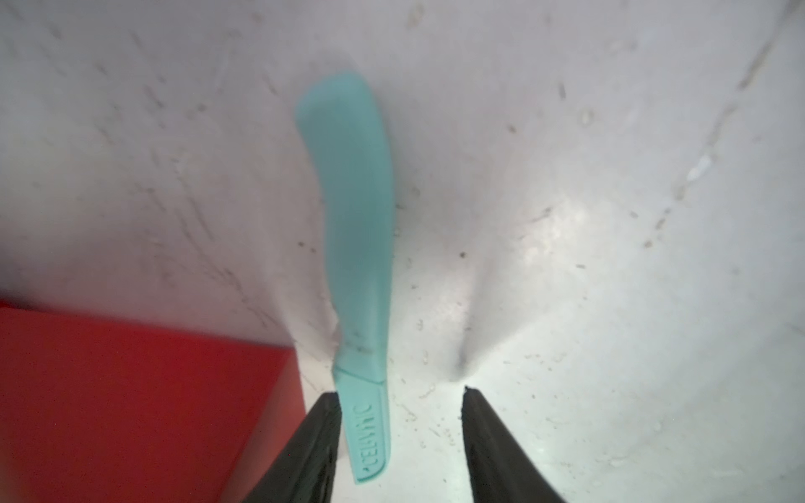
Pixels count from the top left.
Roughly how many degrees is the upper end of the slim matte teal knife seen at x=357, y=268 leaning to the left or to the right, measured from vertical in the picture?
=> left by 3°
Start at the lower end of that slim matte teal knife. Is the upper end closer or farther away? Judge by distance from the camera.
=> closer
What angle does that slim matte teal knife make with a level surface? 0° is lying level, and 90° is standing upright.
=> 3°
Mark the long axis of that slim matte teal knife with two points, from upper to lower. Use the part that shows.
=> x=345, y=72 and x=369, y=480
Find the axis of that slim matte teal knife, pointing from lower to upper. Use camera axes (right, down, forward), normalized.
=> [0.02, -0.88, -0.48]
